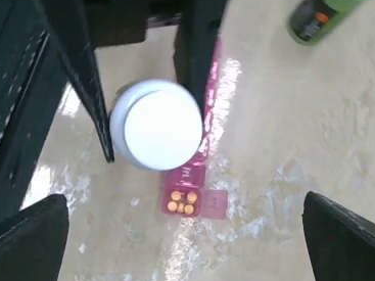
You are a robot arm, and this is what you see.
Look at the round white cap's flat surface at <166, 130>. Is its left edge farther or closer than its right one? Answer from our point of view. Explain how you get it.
Normal (right, down, forward): x=0.20, y=0.09, z=-0.98
Result: closer
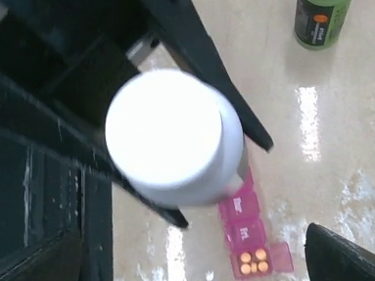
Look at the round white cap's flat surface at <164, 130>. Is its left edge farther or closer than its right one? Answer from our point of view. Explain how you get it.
Normal (right, down, forward): x=-0.19, y=-0.20, z=-0.96
Result: farther
